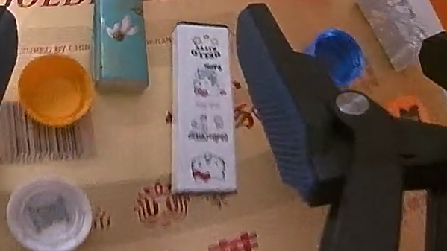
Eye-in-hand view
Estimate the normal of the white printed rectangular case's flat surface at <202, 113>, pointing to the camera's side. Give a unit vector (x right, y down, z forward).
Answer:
x=0.35, y=-0.27, z=-0.90
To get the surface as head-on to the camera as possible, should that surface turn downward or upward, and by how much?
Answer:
Turn it downward by 18°
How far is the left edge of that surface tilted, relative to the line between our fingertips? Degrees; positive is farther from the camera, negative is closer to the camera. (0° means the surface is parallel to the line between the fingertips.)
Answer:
-10
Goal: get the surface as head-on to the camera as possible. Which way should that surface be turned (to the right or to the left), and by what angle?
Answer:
Turn it to the left by 19°
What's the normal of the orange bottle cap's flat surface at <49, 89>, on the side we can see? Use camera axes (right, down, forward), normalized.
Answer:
x=0.49, y=0.03, z=-0.87
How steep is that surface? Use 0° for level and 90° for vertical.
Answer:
21°
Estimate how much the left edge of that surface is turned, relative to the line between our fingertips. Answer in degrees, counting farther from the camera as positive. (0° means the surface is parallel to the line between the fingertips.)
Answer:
-17
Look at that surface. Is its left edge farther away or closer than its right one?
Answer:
Closer
